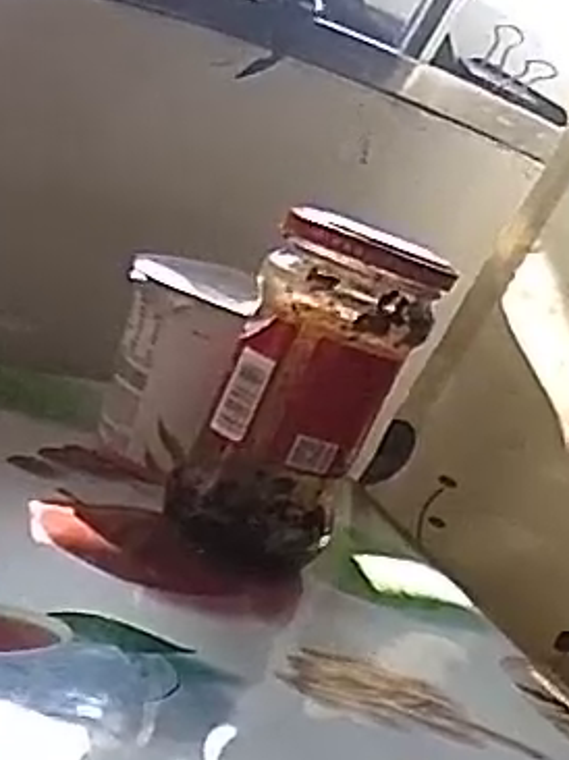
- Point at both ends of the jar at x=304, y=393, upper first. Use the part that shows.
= x=380, y=230 and x=234, y=559
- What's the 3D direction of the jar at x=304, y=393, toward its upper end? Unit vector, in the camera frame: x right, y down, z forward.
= [0.35, -0.91, -0.19]
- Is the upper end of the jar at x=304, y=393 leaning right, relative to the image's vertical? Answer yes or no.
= Yes
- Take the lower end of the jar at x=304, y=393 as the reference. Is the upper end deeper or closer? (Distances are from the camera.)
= Closer
